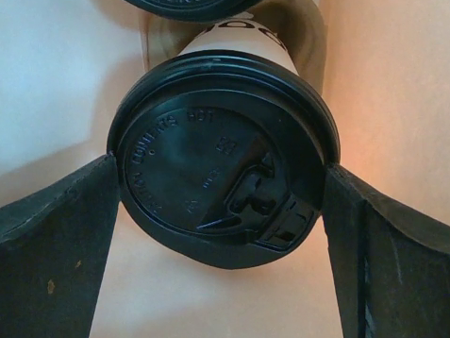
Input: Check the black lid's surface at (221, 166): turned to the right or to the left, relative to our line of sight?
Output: Left
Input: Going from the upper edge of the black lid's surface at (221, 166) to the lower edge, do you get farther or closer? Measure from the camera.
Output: Farther
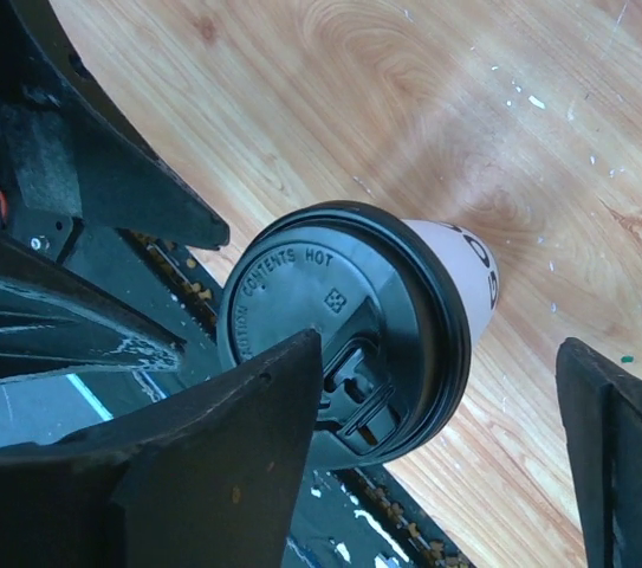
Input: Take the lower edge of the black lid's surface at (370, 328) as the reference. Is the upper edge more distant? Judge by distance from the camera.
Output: No
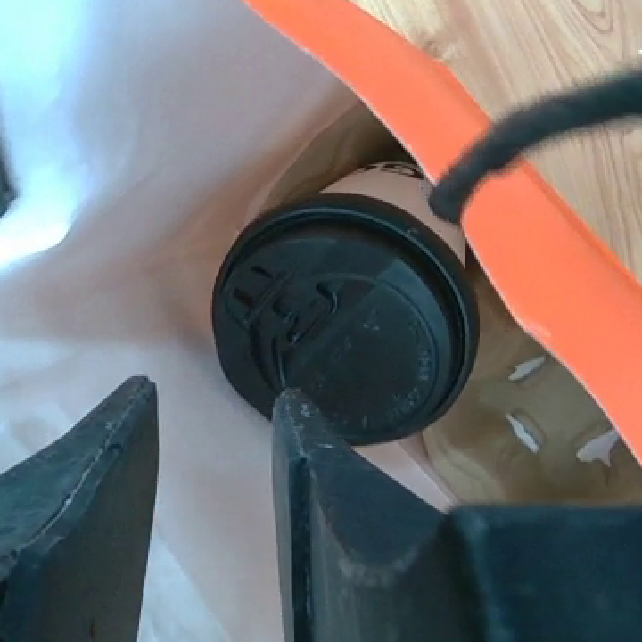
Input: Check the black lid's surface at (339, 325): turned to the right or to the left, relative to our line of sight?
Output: Left
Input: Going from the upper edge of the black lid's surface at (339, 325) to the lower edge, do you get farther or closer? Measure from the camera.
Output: Farther
